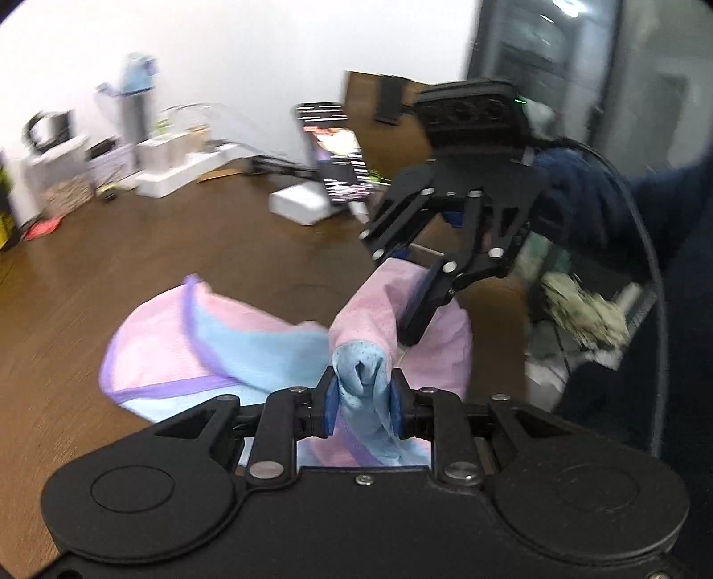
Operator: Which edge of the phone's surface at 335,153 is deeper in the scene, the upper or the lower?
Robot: The upper edge
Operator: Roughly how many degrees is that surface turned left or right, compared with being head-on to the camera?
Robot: 35° right
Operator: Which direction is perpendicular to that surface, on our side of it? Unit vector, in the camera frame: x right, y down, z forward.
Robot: [0.57, -0.10, -0.82]
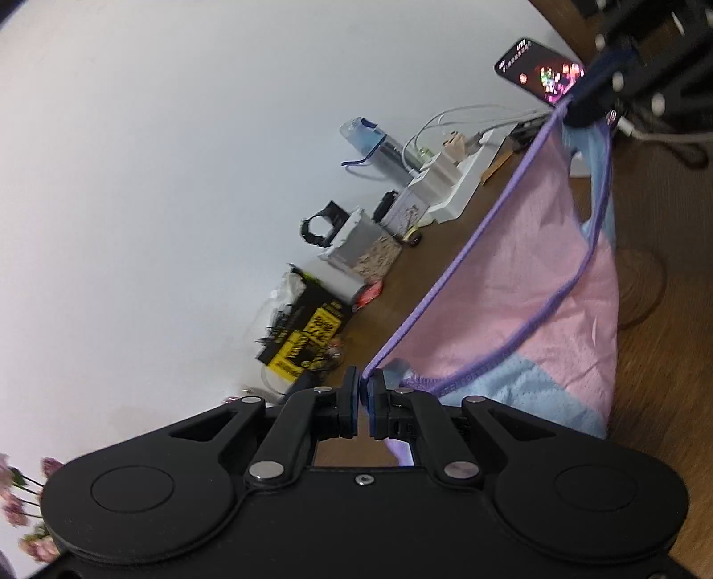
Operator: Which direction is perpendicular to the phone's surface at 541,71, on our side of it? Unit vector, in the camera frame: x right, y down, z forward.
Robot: [-0.54, -0.03, -0.84]
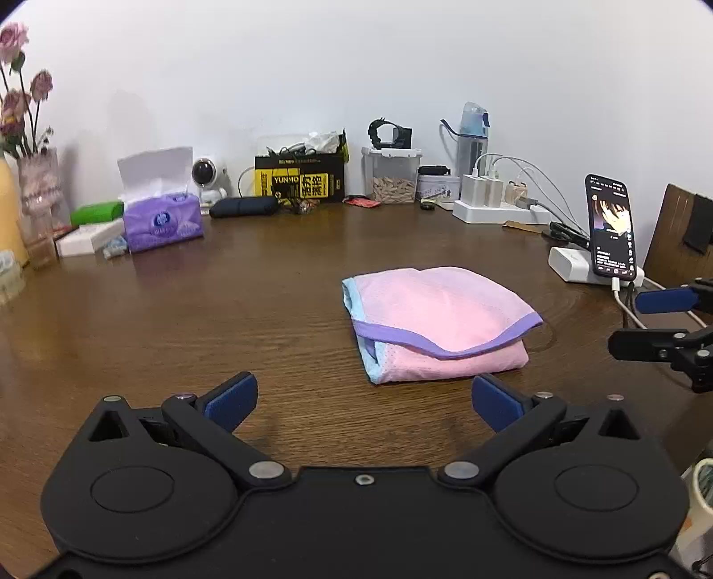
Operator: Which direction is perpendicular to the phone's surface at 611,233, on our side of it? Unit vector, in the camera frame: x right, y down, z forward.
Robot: [-0.23, -0.25, -0.94]
